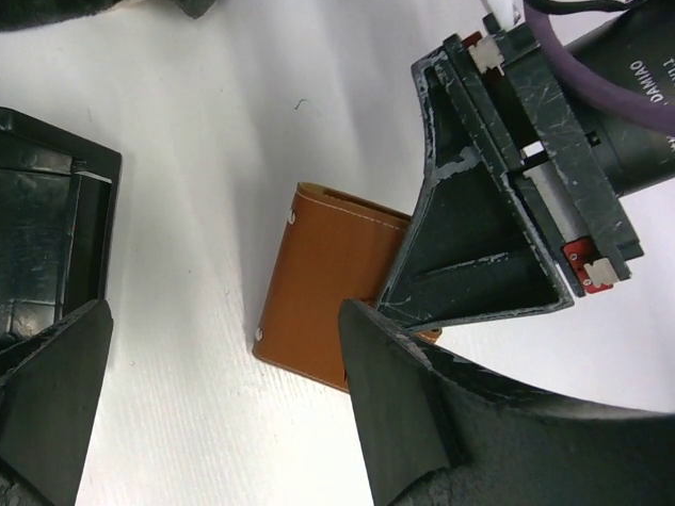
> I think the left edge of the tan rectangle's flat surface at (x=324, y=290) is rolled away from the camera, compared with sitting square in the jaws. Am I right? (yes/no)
Yes
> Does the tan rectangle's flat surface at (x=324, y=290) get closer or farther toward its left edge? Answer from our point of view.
Farther
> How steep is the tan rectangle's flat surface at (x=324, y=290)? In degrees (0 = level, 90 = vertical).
40°
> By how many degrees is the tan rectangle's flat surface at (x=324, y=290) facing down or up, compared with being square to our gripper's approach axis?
Up by 27°
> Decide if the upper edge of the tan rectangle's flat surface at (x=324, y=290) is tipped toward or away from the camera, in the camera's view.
Toward
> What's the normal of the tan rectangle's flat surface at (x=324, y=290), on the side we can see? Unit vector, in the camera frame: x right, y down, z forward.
[-0.15, 0.38, -0.91]
